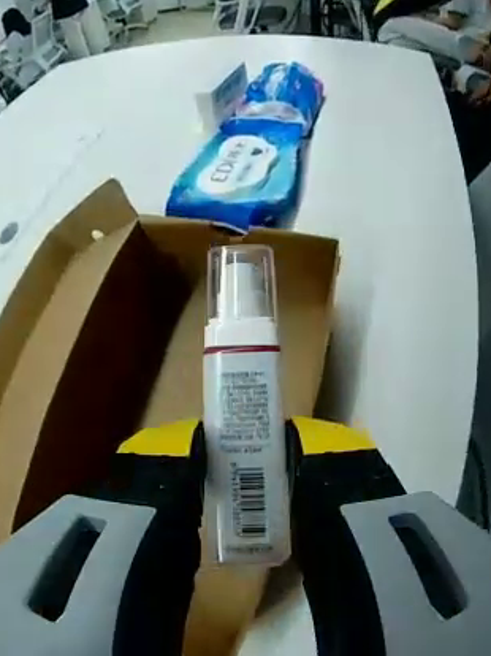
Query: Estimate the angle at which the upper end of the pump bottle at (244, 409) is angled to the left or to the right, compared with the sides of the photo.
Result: 3 degrees left
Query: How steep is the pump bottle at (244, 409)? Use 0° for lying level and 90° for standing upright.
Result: 6 degrees
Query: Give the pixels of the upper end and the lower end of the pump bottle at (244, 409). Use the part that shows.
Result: (238, 245) and (252, 569)
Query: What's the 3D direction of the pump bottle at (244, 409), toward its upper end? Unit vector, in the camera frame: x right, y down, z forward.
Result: [-0.04, -0.96, 0.29]
